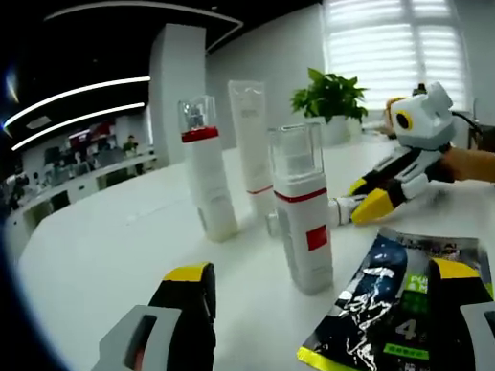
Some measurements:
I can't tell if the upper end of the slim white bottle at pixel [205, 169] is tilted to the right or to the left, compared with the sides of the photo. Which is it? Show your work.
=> Ends: upper [195, 97]; lower [224, 240]
Result: Left.
